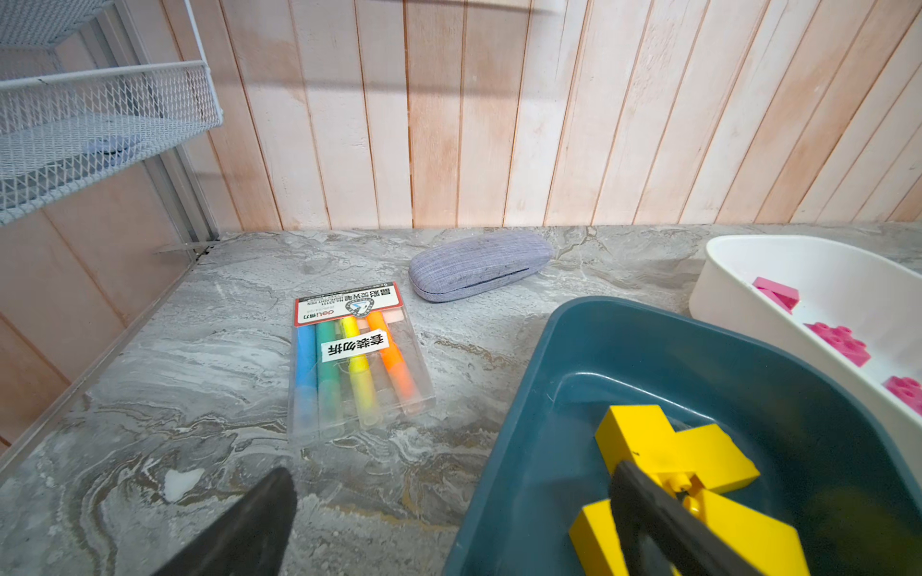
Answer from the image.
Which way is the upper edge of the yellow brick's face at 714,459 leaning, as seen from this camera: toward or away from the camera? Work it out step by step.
Normal (right, down, forward): (0.04, -0.80, -0.60)
Result: away
